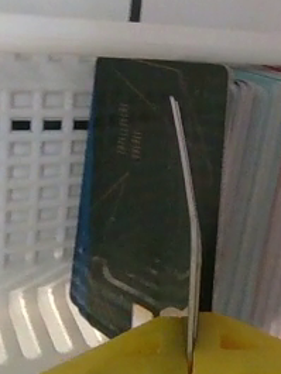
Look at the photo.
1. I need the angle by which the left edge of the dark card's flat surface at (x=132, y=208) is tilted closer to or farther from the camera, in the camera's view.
61° farther
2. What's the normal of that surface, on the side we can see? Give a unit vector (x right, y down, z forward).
(-0.86, 0.06, -0.50)
